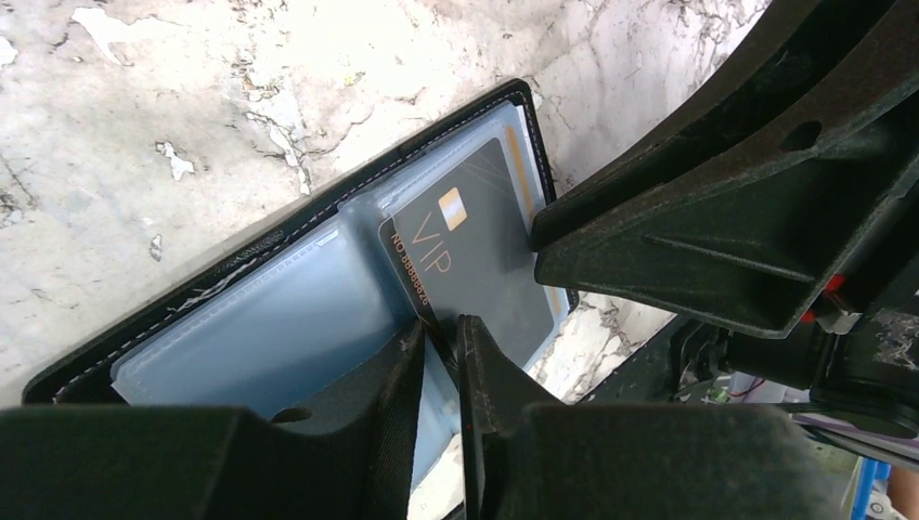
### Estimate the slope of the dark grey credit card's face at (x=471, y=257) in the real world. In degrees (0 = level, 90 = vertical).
2°

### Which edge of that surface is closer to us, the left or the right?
The left edge

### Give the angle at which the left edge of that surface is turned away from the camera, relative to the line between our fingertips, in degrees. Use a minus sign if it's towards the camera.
-45

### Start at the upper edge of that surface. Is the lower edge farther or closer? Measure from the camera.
Farther

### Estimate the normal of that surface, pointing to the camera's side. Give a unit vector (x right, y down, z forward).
x=0.71, y=0.15, z=-0.69

